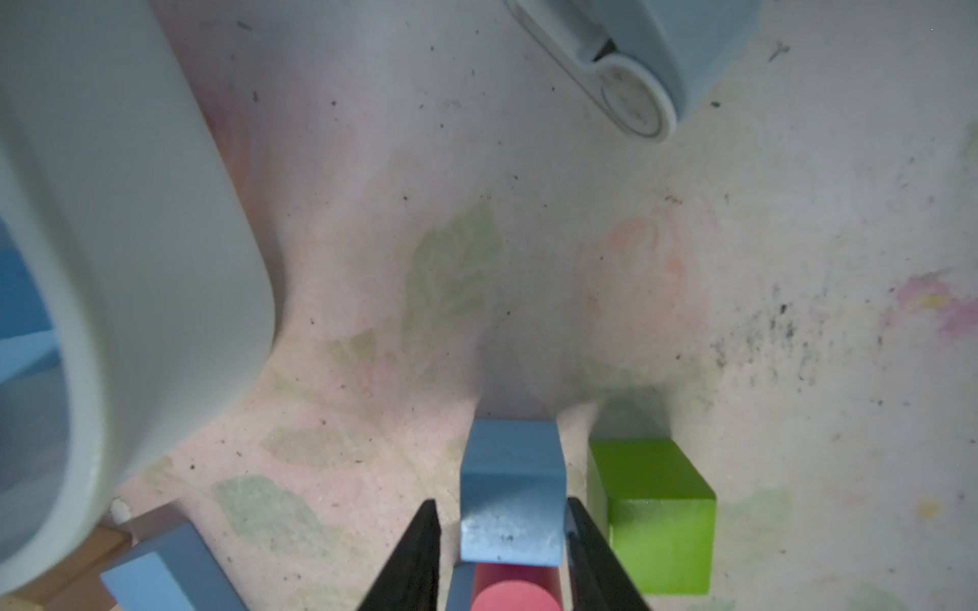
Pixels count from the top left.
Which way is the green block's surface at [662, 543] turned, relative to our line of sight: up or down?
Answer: down
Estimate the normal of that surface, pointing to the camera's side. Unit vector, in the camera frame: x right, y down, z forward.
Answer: [-0.08, 0.17, -0.98]
